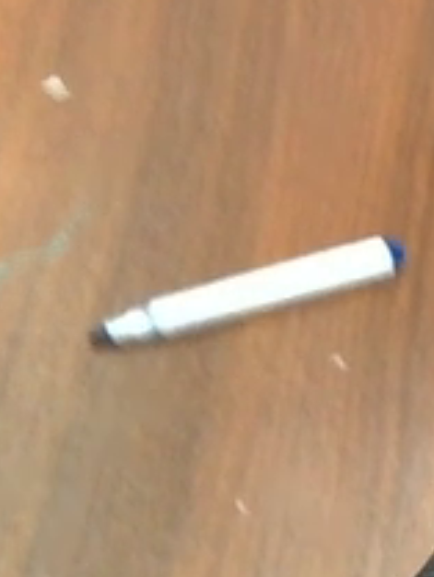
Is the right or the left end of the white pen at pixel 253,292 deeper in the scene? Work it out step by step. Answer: Ends: left 91,338; right 403,251
Axis, right to left (right, down, forward): x=-0.94, y=0.28, z=-0.17
Result: Right.
